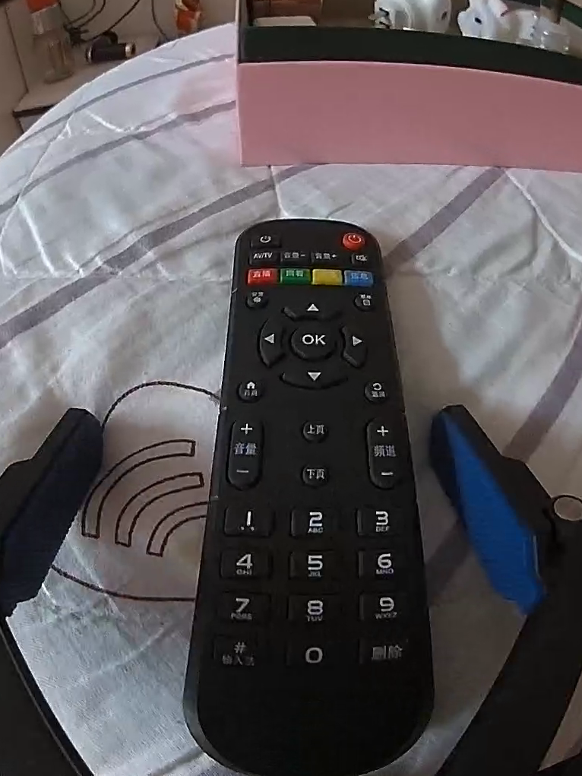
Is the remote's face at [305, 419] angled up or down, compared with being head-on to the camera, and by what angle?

28 degrees up

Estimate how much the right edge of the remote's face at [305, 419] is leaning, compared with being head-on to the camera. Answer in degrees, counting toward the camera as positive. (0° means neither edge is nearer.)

-3

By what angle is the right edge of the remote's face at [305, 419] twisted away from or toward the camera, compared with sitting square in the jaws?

2 degrees toward

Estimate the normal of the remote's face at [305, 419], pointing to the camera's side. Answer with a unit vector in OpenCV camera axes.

x=0.03, y=-0.53, z=-0.85

